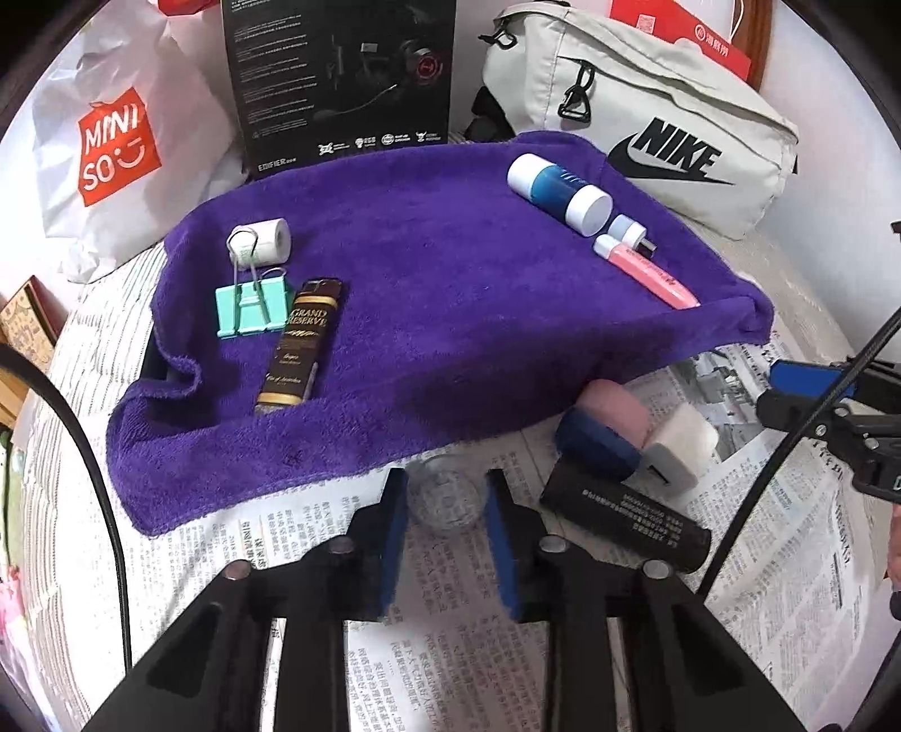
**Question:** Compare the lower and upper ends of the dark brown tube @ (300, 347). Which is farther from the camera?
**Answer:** upper

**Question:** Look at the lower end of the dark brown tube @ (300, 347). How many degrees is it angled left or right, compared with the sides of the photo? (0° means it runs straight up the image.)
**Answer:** 20° left

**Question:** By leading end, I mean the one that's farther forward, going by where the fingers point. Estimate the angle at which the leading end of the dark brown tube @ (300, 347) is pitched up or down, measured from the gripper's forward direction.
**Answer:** 43° up

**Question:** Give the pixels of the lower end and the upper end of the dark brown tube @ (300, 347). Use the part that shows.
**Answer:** (276, 421) and (329, 275)

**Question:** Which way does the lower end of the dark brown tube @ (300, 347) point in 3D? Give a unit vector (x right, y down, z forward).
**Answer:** (-0.05, 0.81, -0.58)

